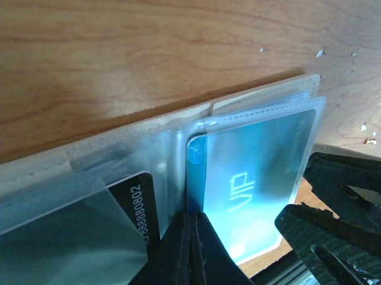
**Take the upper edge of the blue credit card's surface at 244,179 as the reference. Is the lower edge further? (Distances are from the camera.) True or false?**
true

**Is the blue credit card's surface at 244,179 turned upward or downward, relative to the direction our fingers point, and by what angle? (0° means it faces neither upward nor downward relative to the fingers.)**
down by 8 degrees

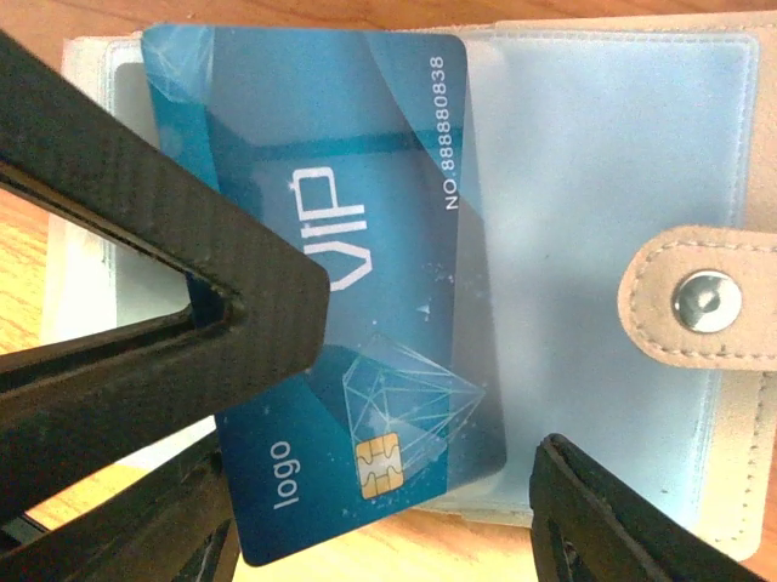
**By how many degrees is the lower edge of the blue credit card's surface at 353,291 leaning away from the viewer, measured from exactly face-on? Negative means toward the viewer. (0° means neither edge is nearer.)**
6

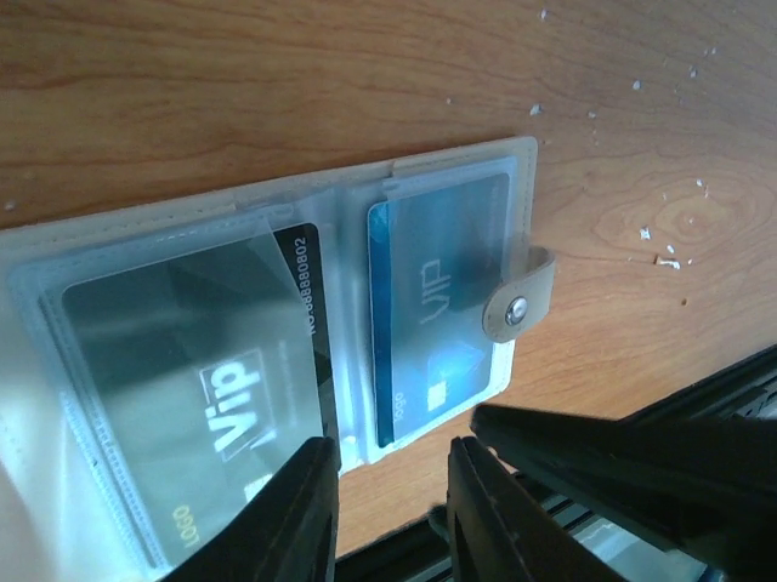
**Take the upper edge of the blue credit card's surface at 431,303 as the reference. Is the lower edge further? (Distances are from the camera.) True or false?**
true

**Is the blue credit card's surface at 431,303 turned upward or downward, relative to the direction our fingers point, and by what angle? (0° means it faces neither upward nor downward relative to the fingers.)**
down by 2 degrees

